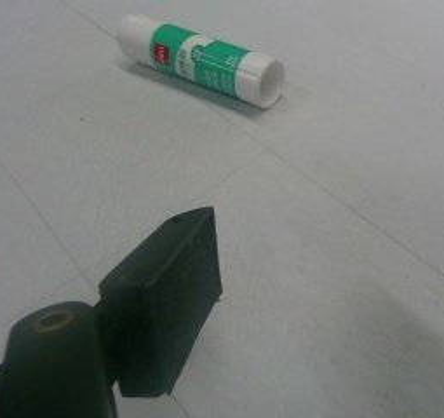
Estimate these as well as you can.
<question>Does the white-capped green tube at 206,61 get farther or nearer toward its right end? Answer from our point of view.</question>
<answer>Nearer.</answer>
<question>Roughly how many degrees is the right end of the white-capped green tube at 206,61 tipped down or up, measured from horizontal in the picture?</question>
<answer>20° down.</answer>
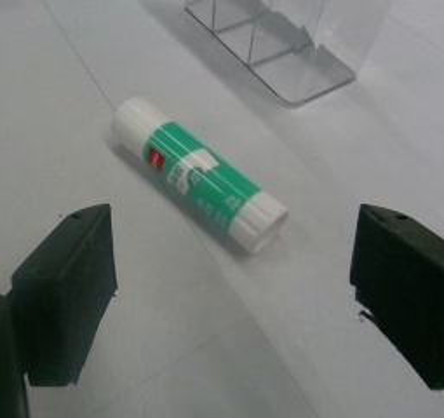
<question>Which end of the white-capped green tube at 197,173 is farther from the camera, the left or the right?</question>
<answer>Left.</answer>
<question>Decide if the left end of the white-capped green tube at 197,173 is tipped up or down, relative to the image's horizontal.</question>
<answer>Up.</answer>
